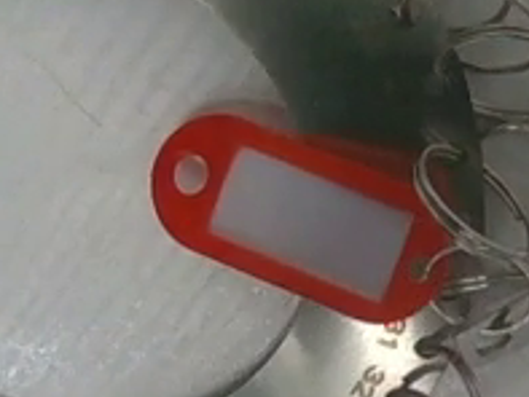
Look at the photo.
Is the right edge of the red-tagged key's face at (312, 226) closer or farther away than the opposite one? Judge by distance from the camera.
Closer.

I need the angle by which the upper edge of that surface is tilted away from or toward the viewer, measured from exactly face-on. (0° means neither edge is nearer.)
17° toward the viewer.

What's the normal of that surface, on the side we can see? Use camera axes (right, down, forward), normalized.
x=-0.18, y=0.26, z=-0.95

